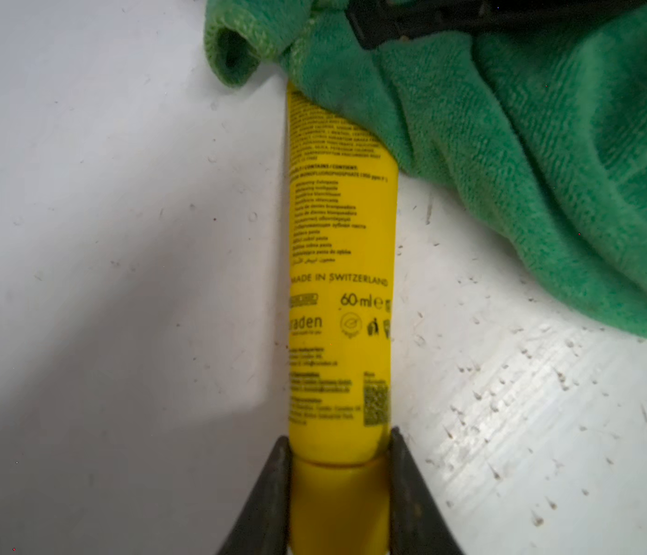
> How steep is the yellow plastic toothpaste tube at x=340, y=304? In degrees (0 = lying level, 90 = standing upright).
4°.
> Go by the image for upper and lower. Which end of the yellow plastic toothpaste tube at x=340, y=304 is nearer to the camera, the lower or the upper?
Lower.
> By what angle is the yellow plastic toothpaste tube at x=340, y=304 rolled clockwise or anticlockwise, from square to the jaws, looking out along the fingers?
Anticlockwise by 1°.
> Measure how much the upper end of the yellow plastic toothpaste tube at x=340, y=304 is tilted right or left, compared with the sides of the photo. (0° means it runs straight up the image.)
Left by 1°.
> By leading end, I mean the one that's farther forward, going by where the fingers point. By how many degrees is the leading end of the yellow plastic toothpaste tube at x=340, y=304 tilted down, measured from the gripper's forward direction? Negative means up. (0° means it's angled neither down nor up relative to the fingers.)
-52
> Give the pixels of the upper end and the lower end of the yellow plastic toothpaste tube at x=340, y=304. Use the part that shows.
x=337, y=84 and x=344, y=554
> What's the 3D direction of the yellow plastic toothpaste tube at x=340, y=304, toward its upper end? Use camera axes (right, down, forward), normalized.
x=-0.01, y=-0.98, z=0.18
